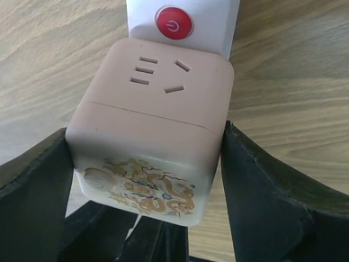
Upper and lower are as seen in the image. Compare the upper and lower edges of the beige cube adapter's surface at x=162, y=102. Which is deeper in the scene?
The upper edge
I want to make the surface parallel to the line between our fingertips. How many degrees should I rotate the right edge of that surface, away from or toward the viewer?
0°
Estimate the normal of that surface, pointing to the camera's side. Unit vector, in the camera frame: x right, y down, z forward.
[0.02, -0.56, -0.83]
